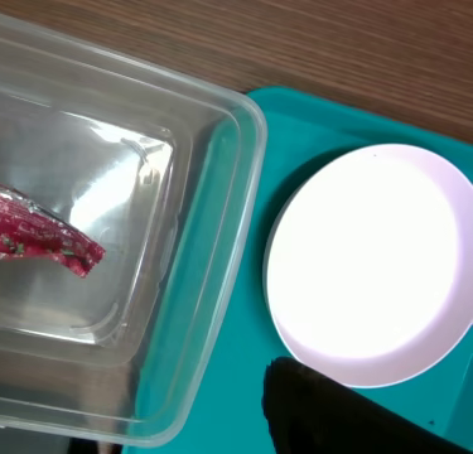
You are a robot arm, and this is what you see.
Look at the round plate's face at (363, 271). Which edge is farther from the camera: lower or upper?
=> Lower
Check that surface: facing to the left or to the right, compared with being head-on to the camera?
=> Right
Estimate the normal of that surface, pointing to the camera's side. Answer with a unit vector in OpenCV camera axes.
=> x=0.47, y=0.10, z=-0.88
